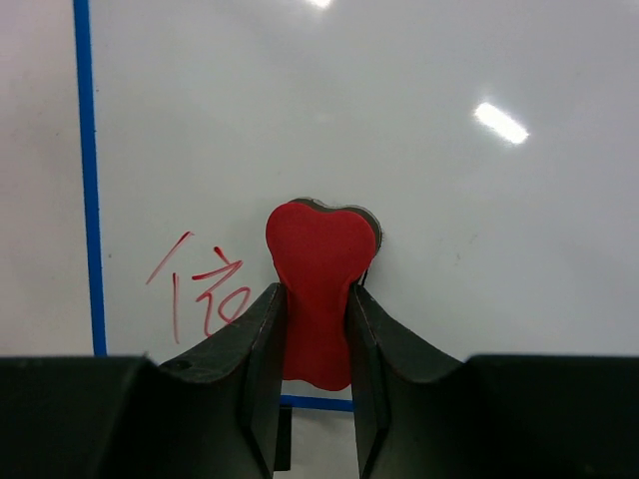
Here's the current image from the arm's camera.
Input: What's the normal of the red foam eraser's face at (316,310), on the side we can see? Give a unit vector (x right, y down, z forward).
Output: [-0.08, 0.26, -0.96]
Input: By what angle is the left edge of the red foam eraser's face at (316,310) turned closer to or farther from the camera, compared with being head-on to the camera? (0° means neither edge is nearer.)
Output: 6° farther
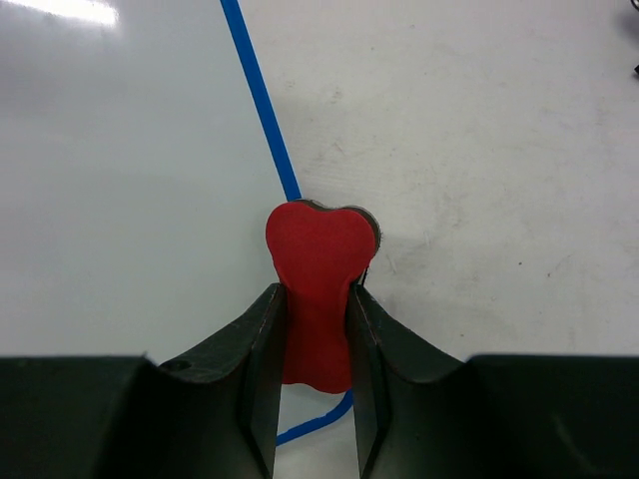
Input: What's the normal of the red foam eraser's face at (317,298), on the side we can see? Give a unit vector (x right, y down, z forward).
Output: [-0.10, 0.16, -0.98]
